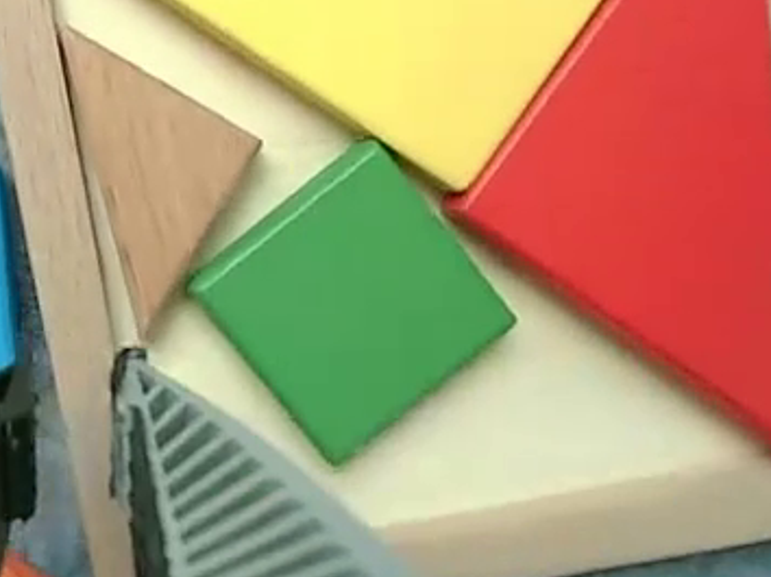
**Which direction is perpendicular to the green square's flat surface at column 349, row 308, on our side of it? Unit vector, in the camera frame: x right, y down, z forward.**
x=0.25, y=0.14, z=-0.96

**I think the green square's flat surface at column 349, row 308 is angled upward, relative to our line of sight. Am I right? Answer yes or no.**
No.

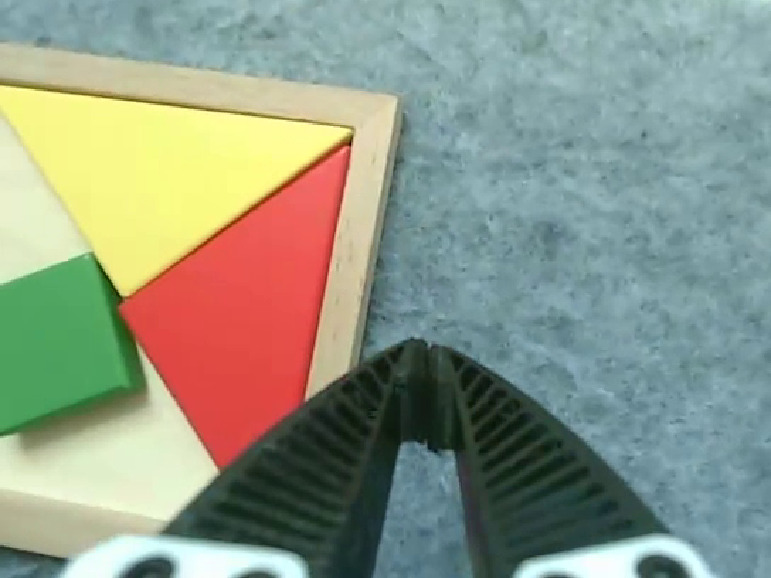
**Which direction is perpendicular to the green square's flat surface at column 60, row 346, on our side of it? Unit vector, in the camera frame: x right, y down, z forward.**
x=-0.21, y=-0.07, z=-0.97

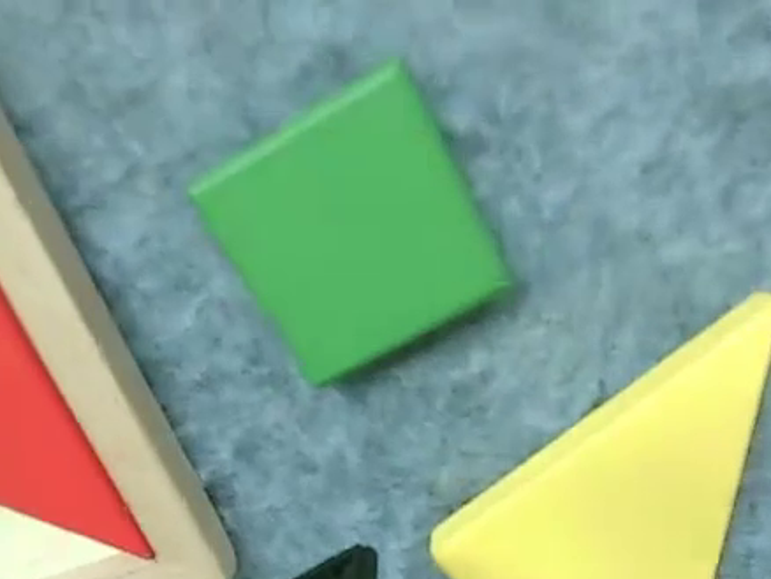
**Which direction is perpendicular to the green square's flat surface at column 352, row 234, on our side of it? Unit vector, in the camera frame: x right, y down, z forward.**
x=-0.07, y=0.24, z=-0.97

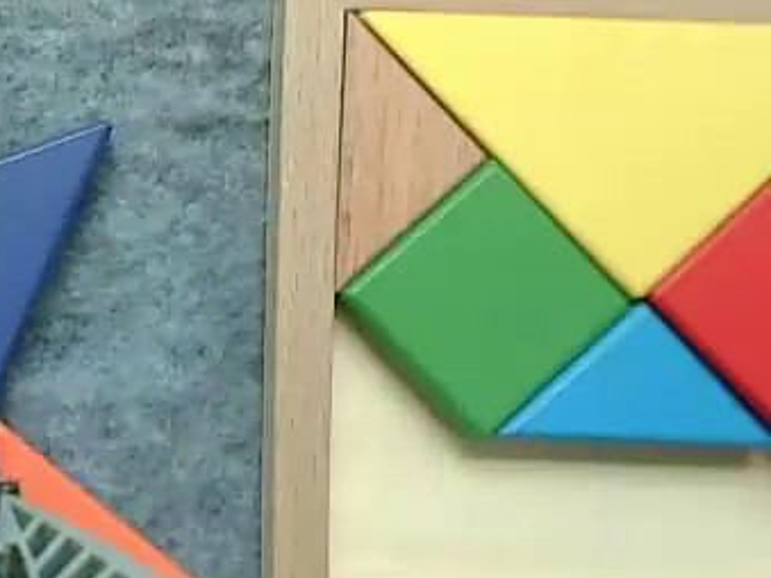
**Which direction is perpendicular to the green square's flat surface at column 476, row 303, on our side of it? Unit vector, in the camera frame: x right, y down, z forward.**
x=0.30, y=-0.06, z=-0.95

